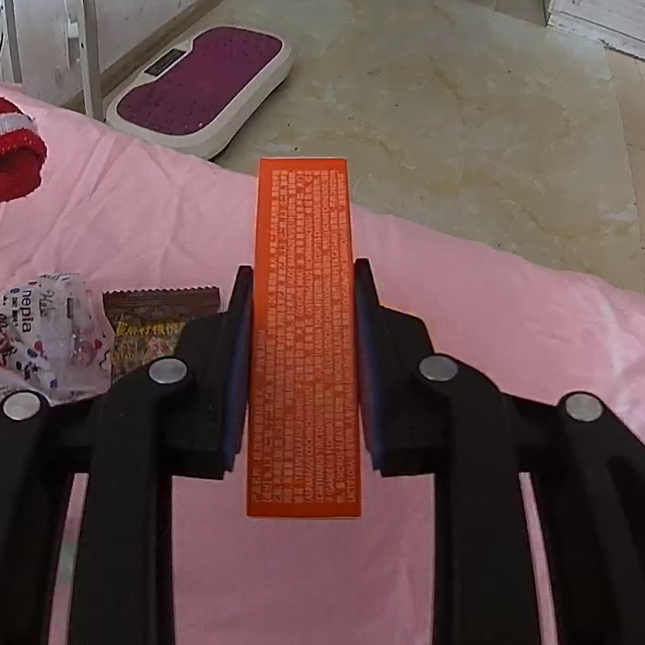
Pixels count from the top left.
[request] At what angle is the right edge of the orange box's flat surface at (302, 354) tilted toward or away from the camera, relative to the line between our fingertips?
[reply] 2° toward
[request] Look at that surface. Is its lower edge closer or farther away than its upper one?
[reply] Closer
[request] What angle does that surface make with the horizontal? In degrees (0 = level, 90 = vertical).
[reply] 11°
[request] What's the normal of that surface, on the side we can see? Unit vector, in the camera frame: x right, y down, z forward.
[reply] (0.01, -0.27, -0.96)
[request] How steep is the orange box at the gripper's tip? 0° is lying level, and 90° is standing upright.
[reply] 11°
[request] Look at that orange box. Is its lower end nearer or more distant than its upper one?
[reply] Nearer
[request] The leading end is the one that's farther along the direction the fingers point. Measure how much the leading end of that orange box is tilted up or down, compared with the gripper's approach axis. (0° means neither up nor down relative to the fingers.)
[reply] 40° up
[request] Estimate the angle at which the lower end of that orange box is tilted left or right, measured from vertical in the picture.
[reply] 1° left
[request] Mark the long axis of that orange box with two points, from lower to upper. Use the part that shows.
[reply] (298, 519) and (307, 158)
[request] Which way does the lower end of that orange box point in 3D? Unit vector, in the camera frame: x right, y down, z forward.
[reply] (-0.01, 0.96, -0.28)
